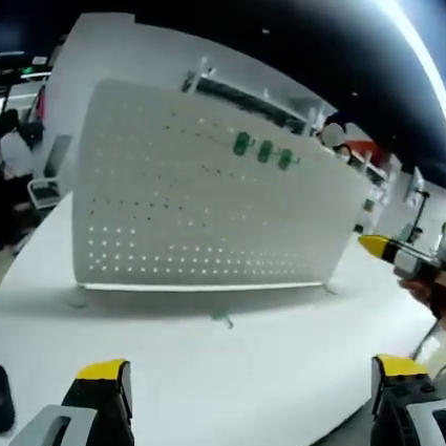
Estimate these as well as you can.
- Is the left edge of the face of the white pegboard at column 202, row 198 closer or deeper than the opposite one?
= Closer.
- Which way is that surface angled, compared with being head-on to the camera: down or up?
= Down.
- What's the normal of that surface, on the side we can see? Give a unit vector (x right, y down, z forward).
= x=0.36, y=0.38, z=-0.85
